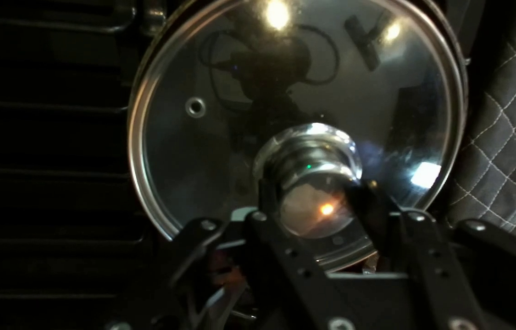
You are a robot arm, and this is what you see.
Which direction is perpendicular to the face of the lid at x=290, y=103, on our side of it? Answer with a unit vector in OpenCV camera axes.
(0.10, 0.47, -0.88)

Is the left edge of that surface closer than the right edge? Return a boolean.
true

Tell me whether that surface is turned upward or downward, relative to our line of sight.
downward

